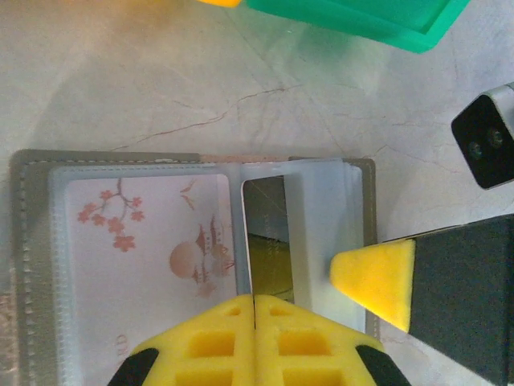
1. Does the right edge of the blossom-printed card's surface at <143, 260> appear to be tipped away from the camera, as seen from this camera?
Yes.
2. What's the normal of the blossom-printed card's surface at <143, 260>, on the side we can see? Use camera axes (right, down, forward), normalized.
[0.56, -0.11, -0.82]
